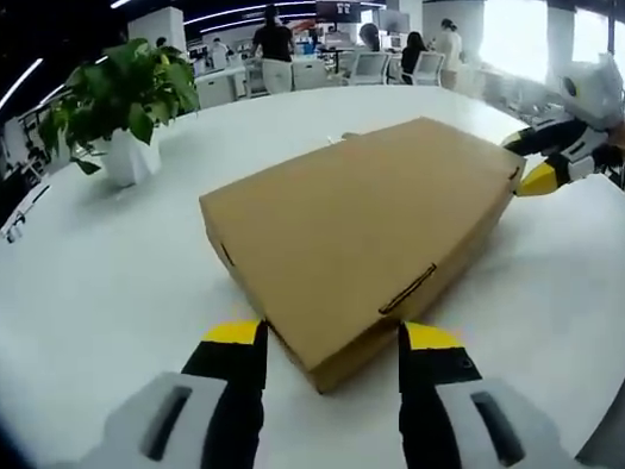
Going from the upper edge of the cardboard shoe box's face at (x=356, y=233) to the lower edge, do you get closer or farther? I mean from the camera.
Closer
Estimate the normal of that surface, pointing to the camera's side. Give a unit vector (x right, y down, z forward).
x=-0.08, y=-0.71, z=-0.70
